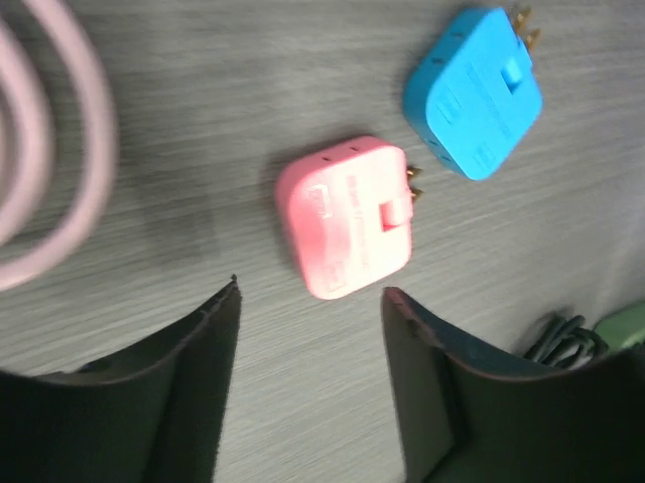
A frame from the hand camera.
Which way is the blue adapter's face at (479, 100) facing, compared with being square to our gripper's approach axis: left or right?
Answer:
Right
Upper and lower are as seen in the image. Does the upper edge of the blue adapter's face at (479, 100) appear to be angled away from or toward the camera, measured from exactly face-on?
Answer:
Toward
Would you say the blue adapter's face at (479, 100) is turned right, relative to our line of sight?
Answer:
Yes
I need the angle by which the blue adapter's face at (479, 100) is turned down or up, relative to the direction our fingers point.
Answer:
Up by 22 degrees
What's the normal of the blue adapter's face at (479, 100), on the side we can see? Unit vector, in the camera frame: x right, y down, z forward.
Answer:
(0.47, 0.42, -0.78)
